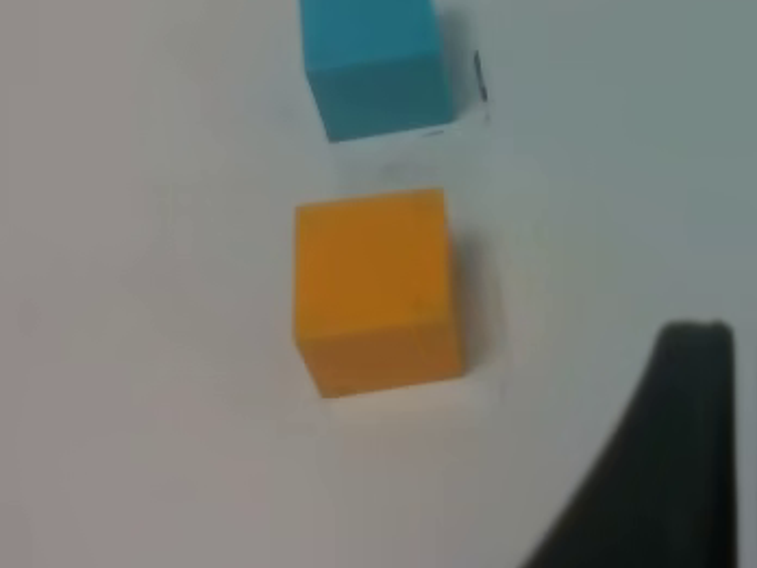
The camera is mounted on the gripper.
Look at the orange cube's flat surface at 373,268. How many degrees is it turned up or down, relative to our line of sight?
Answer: up by 29 degrees
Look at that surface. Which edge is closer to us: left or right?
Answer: the right edge
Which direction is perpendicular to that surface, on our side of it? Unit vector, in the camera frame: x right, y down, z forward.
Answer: (-0.15, -0.47, -0.87)
